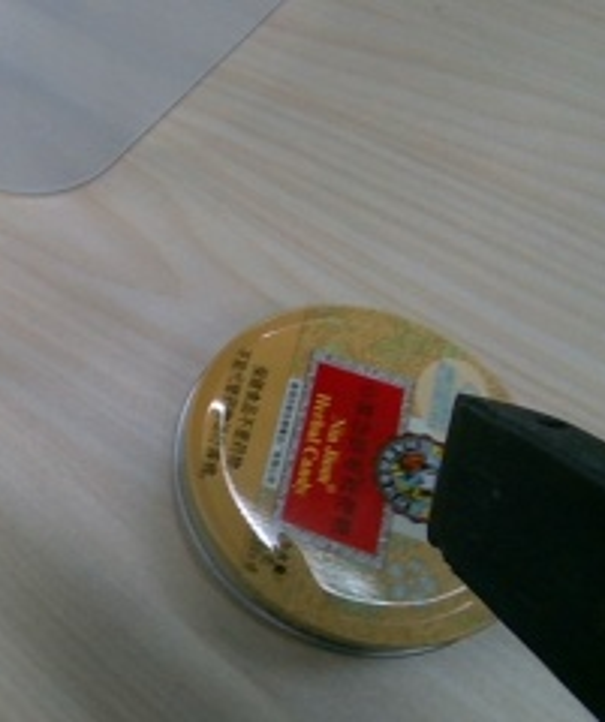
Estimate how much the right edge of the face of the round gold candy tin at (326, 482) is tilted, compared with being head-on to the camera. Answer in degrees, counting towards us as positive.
-20

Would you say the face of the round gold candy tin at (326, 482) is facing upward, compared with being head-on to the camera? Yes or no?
Yes.

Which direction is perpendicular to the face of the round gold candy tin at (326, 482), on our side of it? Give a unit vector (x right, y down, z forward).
[0.30, -0.43, -0.85]

